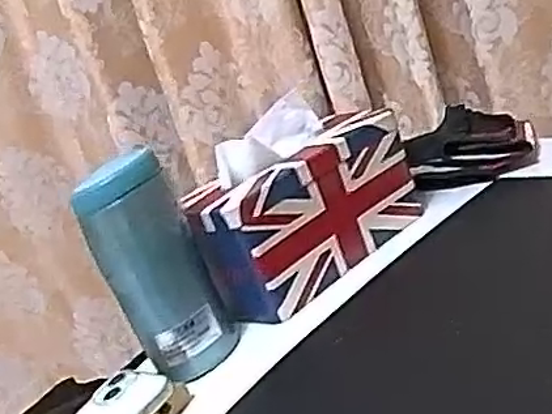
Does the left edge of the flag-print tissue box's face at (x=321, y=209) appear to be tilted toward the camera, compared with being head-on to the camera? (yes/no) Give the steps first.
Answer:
Normal (right, down, forward): (0.58, -0.01, -0.81)
Result: yes
